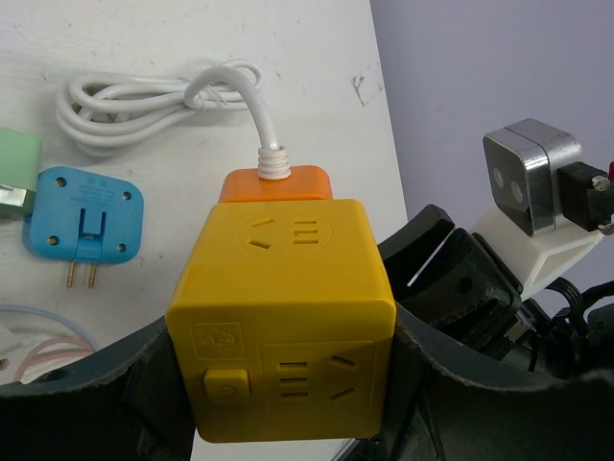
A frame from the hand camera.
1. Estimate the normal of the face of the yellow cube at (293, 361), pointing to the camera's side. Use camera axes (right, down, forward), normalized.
x=0.02, y=0.42, z=-0.91
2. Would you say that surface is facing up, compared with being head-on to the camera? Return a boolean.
false
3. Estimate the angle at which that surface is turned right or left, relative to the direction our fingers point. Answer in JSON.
{"direction": "right", "degrees": 2}
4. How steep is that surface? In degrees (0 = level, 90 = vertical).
56°
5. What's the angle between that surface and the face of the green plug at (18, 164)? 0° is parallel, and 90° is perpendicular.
60°
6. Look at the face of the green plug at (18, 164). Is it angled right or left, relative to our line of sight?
right
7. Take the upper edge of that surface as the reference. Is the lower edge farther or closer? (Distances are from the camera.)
closer
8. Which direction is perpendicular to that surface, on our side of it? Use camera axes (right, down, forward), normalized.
x=0.79, y=-0.15, z=-0.60
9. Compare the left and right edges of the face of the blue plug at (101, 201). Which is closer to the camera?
the left edge
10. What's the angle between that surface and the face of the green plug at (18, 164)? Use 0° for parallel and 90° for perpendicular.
4°
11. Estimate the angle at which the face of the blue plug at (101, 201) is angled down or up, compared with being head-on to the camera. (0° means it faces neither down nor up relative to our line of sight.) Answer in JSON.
{"direction": "up", "degrees": 10}
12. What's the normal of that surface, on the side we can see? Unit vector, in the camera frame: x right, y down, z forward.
x=0.76, y=-0.10, z=-0.64
